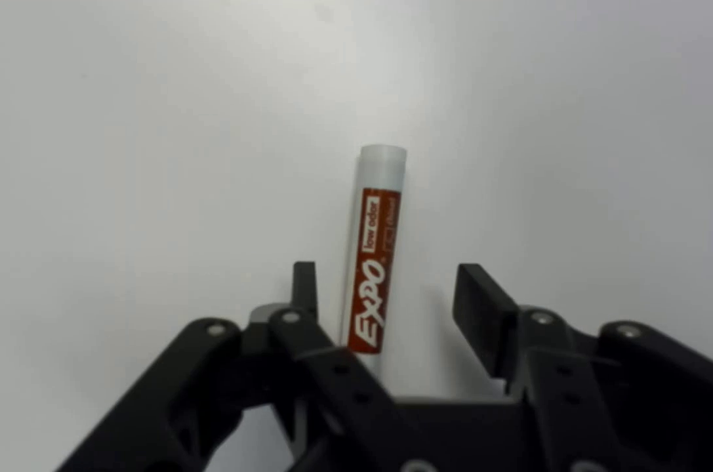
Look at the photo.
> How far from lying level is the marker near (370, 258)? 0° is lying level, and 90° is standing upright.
1°
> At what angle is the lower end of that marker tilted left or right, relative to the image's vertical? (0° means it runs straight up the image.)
7° left
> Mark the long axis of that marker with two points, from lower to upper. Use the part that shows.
(357, 373) and (384, 144)
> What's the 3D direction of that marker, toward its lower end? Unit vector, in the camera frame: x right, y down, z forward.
(-0.12, 0.99, -0.03)
